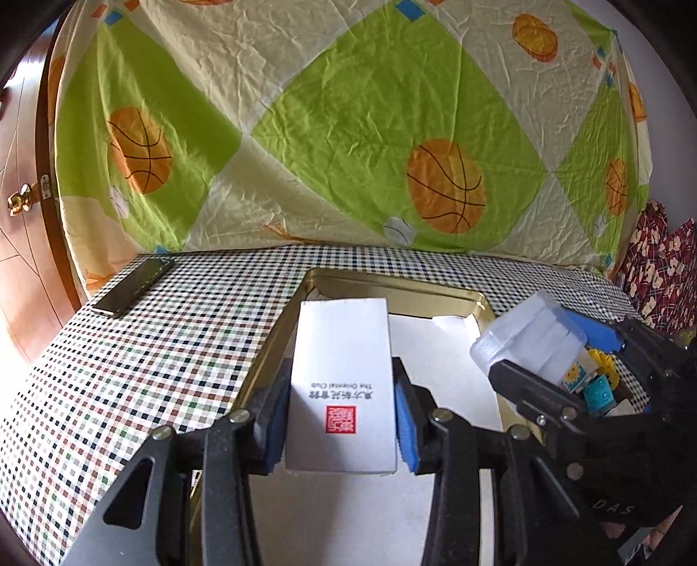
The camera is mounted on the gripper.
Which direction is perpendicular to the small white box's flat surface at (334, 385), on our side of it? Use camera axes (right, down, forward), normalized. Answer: [-0.03, -0.66, -0.75]
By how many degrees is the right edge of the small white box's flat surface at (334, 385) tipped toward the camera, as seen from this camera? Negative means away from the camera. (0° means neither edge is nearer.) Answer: 5
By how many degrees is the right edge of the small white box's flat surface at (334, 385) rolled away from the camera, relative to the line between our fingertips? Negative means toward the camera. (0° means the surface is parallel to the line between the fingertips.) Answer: -4
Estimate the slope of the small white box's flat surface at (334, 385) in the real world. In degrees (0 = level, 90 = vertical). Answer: 20°.
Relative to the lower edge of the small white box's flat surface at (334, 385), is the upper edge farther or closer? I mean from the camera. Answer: Farther.
